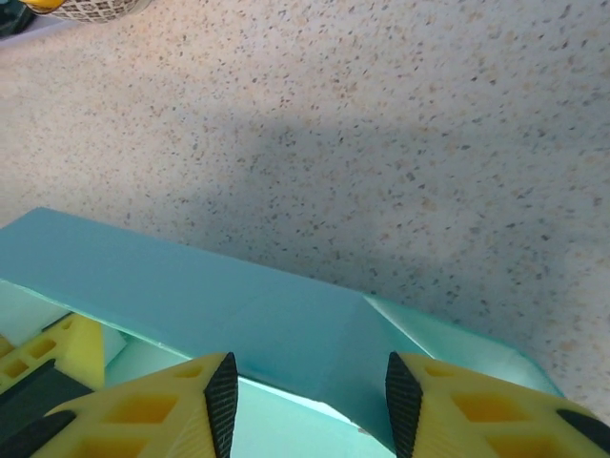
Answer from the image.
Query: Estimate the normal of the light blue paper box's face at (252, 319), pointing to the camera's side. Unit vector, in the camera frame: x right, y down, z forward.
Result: (-0.09, -0.77, -0.63)
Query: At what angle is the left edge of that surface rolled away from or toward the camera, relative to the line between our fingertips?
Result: Away by 4 degrees
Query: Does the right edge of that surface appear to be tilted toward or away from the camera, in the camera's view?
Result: Toward
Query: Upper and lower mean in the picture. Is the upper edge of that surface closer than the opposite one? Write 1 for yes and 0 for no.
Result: 0
